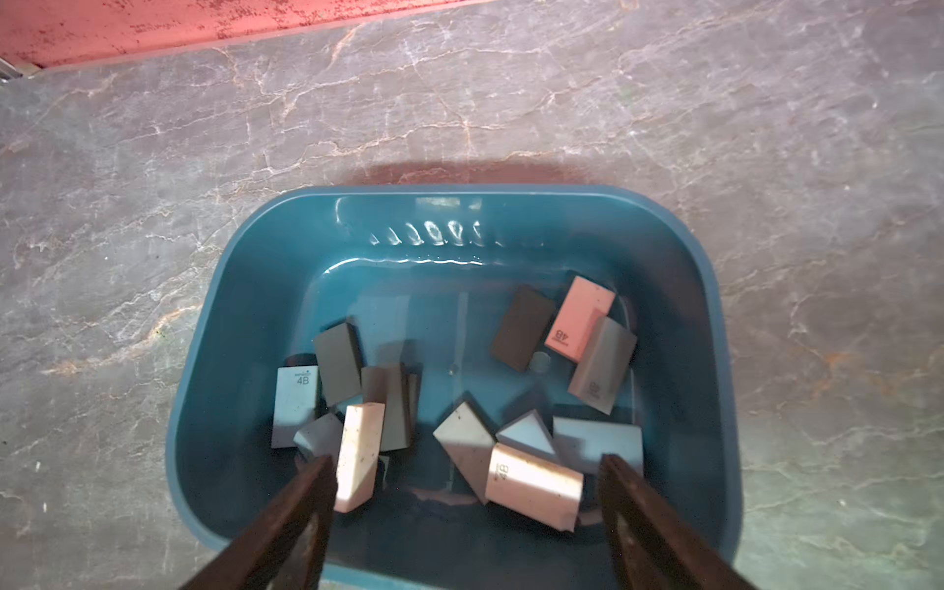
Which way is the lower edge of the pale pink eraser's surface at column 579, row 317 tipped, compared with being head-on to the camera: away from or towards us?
towards
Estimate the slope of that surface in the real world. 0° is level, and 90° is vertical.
1 deg
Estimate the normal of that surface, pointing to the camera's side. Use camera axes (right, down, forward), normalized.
(-0.14, -0.29, -0.95)
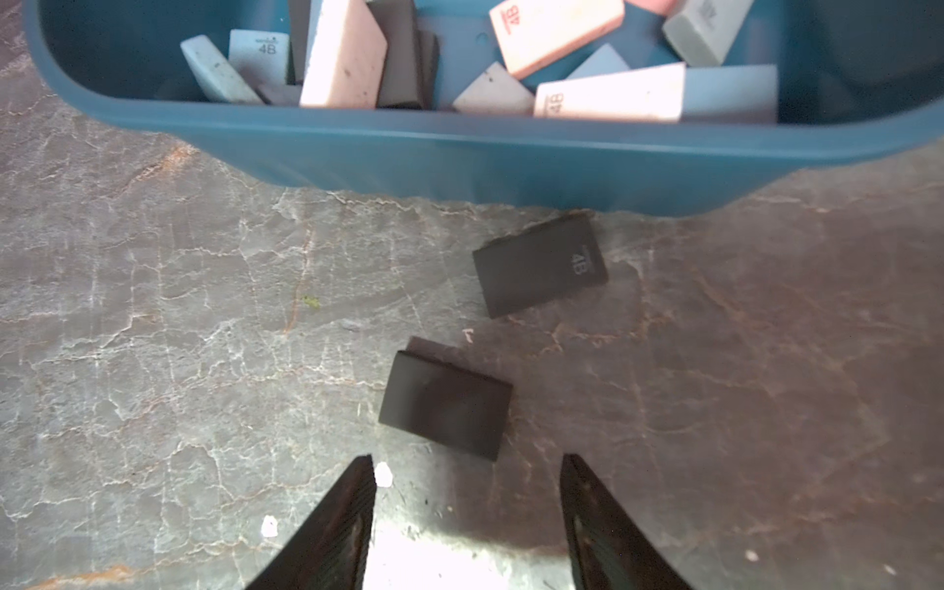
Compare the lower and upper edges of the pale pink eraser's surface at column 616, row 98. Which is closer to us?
lower
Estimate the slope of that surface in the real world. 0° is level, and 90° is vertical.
17 deg
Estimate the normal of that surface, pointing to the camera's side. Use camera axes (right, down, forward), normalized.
(-0.39, -0.14, -0.91)
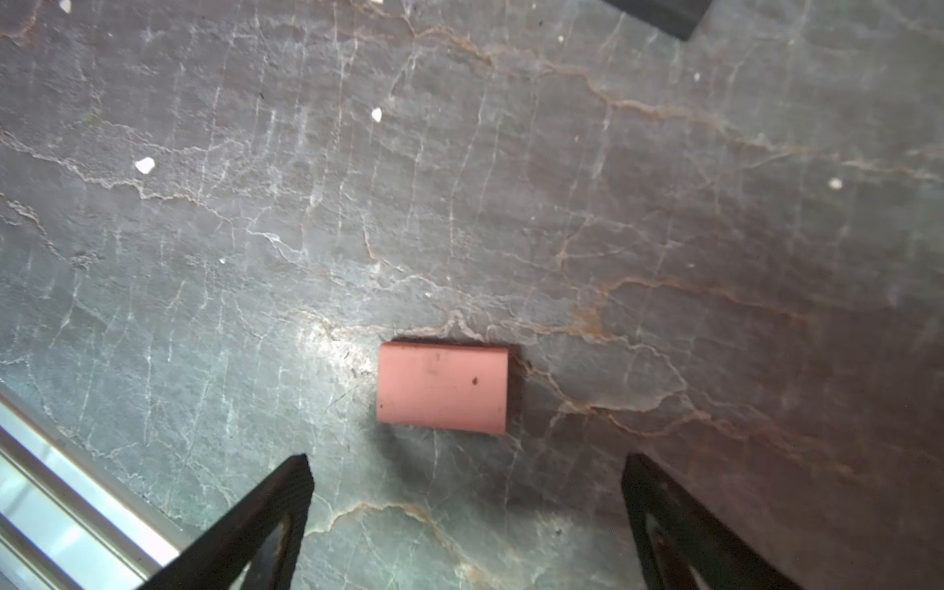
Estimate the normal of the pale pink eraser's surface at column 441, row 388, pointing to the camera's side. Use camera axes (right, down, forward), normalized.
(-0.12, -0.02, -0.99)
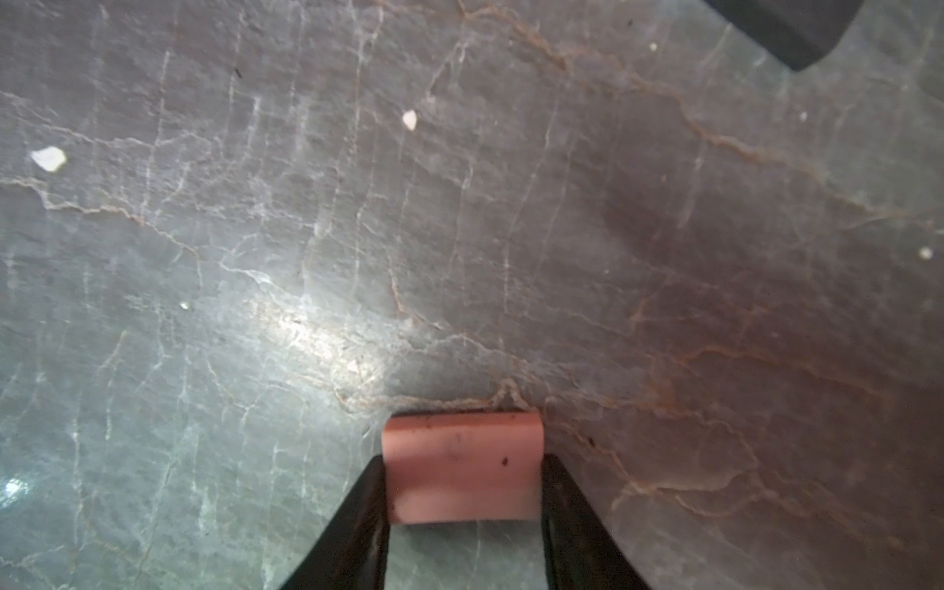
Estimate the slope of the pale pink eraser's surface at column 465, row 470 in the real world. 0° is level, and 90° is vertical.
3 deg
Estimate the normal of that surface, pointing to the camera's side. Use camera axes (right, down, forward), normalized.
(0.01, 0.03, -1.00)
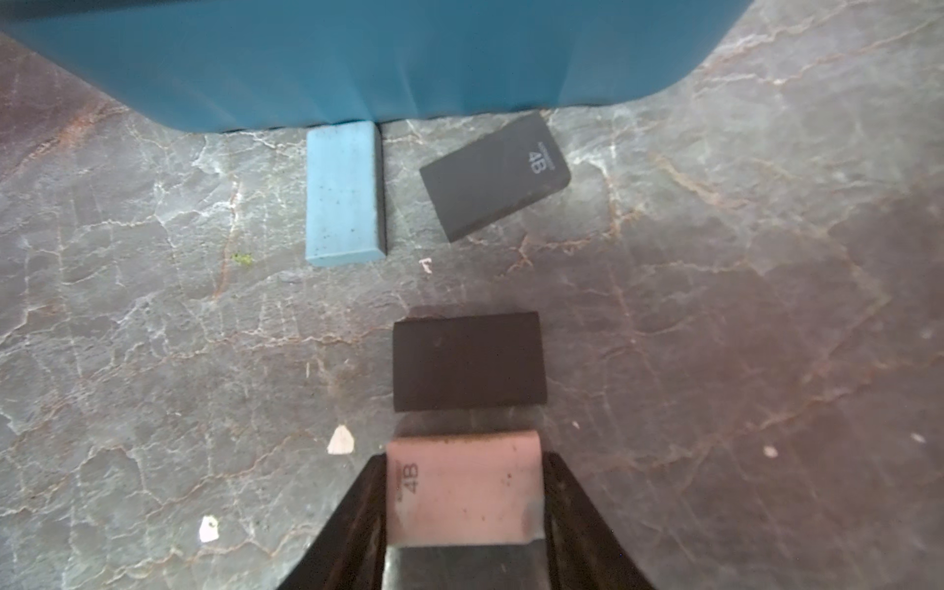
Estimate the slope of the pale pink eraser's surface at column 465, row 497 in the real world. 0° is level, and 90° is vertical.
3 deg
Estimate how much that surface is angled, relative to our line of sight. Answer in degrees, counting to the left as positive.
3
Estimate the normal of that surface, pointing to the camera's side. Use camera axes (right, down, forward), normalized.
(-0.03, -0.16, -0.99)
